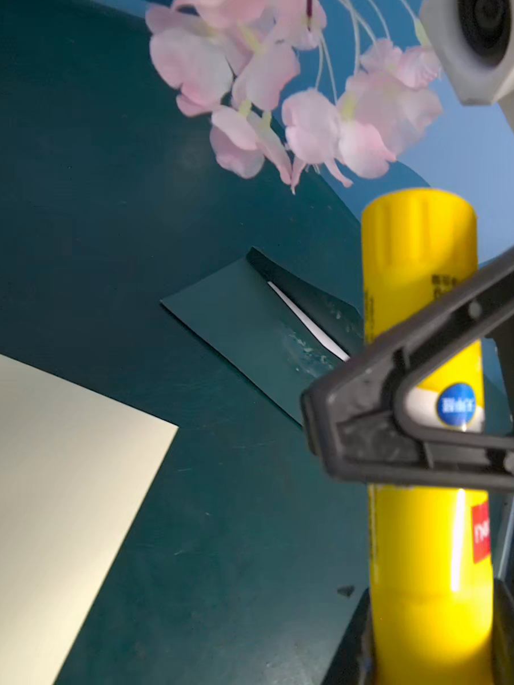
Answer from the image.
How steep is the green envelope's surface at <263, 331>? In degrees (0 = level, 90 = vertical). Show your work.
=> Normal (right, down, forward): [0.43, -0.54, -0.73]
Up: [0.43, -0.54, -0.73]
Result: 0 degrees
